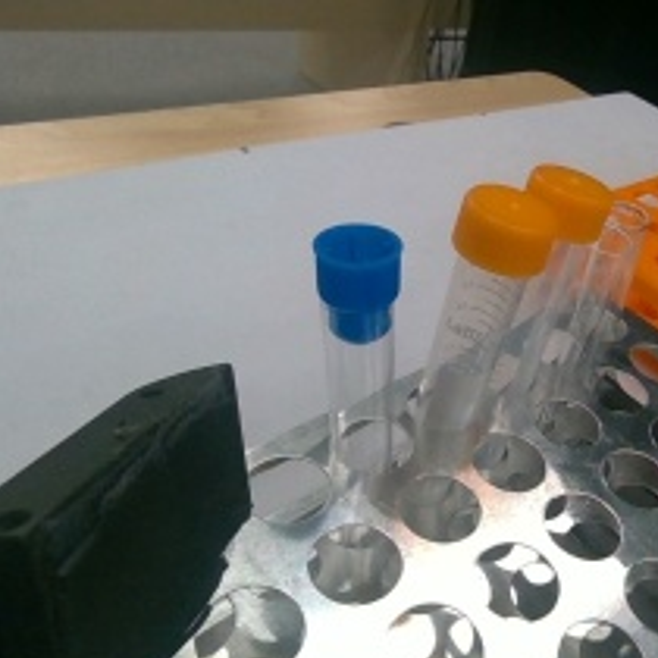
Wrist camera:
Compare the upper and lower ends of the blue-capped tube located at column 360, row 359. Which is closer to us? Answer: upper
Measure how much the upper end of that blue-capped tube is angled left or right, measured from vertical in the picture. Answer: 2° left
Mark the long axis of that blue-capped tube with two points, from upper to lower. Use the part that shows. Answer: column 356, row 223 and column 365, row 492
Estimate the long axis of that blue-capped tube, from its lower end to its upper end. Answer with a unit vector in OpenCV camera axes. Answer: [-0.05, -0.71, -0.70]
